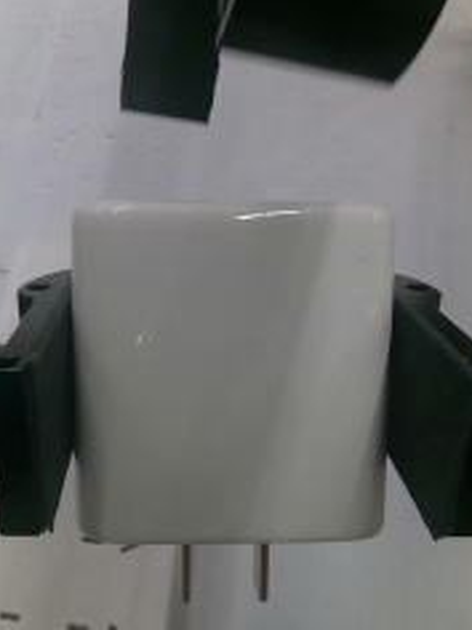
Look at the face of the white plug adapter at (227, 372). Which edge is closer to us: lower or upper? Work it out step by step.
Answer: Normal (right, down, forward): x=0.14, y=0.09, z=-0.99
Result: Upper
